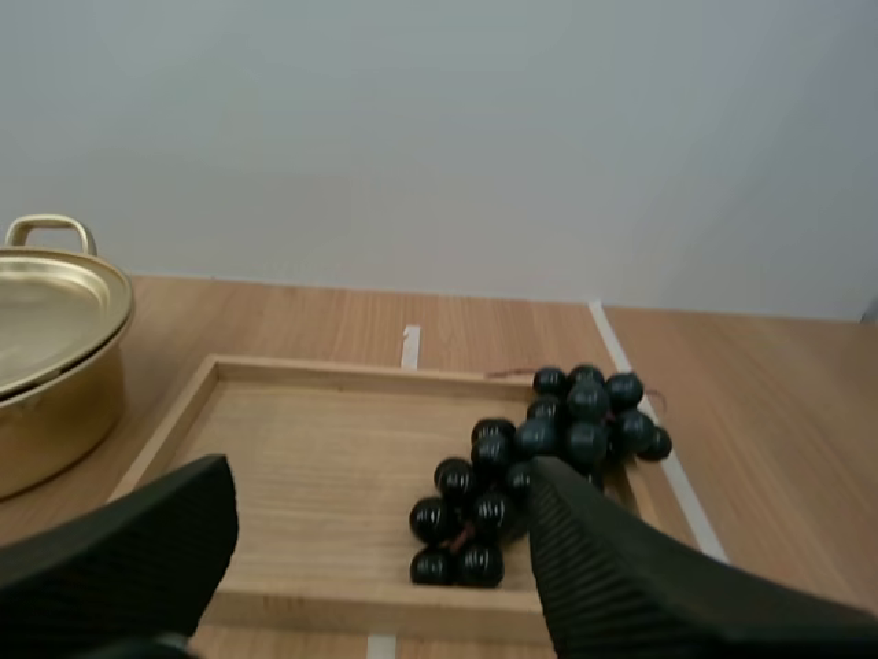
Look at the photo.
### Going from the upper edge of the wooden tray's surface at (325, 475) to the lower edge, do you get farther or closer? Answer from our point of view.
Closer.

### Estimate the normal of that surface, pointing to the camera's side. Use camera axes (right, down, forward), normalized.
[0.06, -0.84, -0.53]

